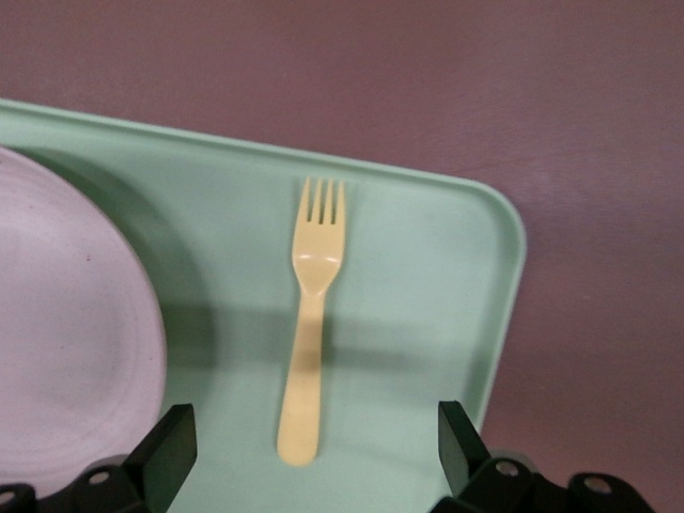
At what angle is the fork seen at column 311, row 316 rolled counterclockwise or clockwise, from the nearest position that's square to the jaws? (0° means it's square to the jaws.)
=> 7 degrees CW
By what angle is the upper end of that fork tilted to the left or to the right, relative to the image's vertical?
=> 6 degrees right
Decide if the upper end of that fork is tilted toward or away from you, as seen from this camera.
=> toward
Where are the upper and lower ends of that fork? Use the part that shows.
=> column 325, row 180 and column 296, row 465
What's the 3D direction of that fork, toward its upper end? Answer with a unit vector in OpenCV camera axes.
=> x=0.11, y=-0.98, z=-0.18
